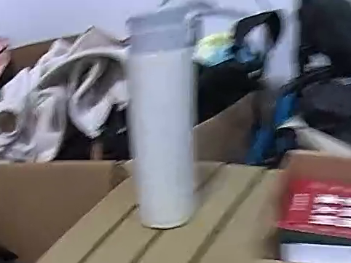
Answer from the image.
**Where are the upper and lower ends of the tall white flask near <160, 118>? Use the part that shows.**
<161, 10> and <168, 228>

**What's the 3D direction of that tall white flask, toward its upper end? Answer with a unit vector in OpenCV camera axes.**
[-0.07, -0.94, -0.32]

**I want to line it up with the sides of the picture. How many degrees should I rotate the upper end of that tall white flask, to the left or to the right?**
Turn it 2 degrees to the right

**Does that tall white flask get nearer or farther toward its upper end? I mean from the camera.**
Nearer

